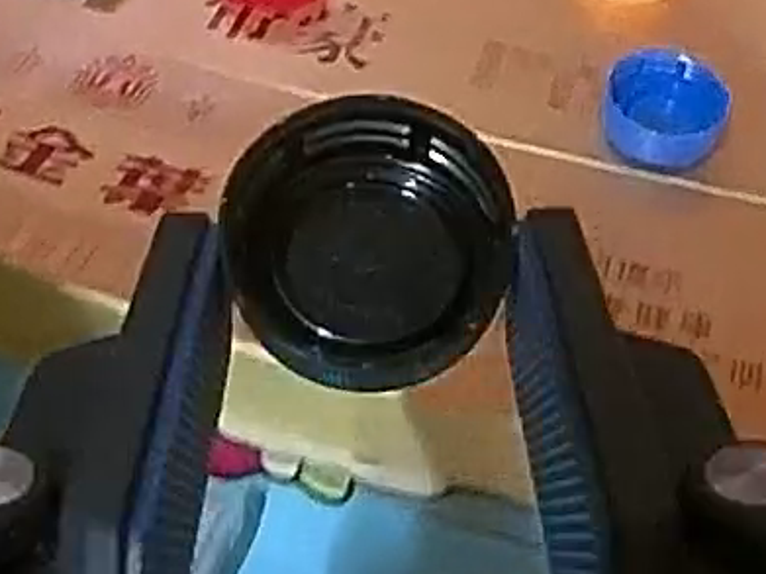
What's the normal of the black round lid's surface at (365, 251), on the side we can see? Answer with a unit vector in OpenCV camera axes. x=-0.02, y=0.12, z=-0.99
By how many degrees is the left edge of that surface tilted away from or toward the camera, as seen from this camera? Away from the camera by 2 degrees.
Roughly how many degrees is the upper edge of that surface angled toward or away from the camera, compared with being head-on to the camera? Toward the camera by 5 degrees.
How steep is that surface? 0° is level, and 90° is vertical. 40 degrees.
